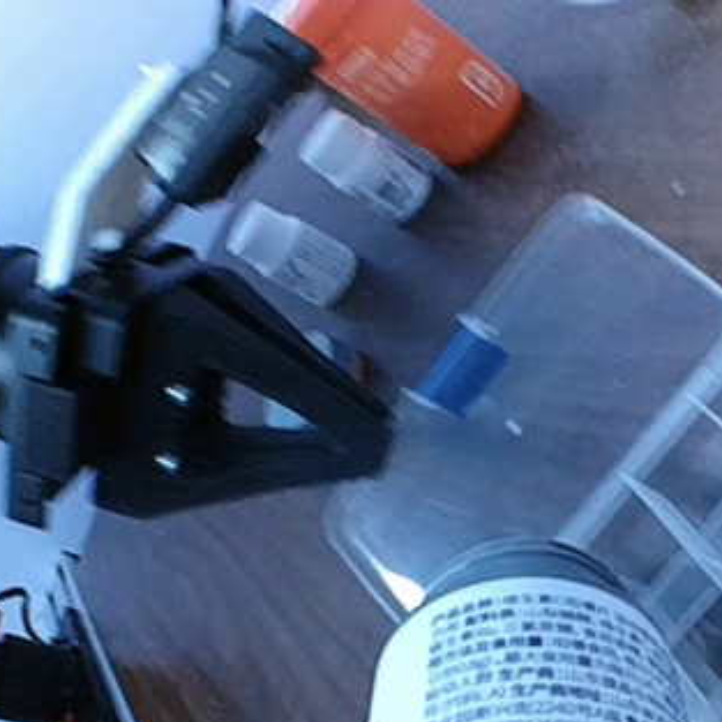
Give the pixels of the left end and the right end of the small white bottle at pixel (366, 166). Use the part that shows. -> (310, 130) and (422, 204)
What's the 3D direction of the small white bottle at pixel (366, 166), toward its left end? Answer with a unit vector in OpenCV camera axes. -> x=-0.81, y=-0.45, z=-0.38
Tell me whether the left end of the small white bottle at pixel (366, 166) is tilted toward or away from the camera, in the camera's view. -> Toward.
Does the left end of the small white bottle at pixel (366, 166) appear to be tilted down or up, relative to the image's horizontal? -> Up.
